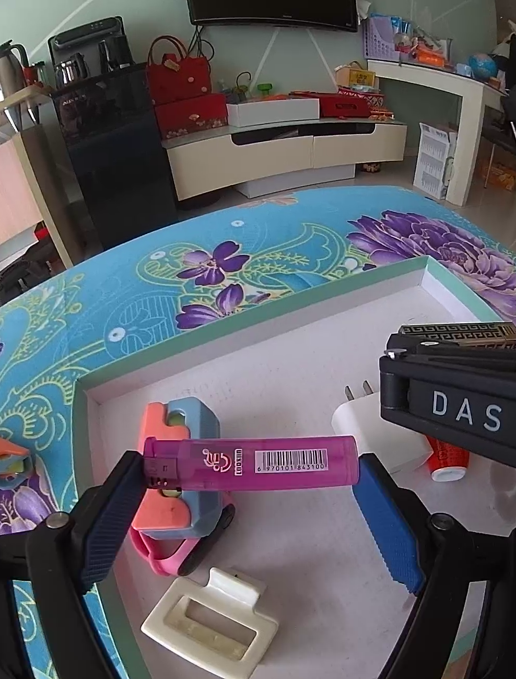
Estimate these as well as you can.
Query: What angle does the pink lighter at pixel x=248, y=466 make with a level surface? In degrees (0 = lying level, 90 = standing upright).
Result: 7°.
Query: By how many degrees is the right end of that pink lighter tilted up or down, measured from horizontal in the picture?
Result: Up by 2°.
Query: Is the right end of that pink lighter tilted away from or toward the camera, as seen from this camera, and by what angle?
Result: Away by 2°.
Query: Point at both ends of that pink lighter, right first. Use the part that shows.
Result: x=358, y=459 and x=137, y=465
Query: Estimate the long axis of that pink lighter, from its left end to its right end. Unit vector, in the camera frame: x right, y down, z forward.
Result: (1.00, -0.01, 0.07)
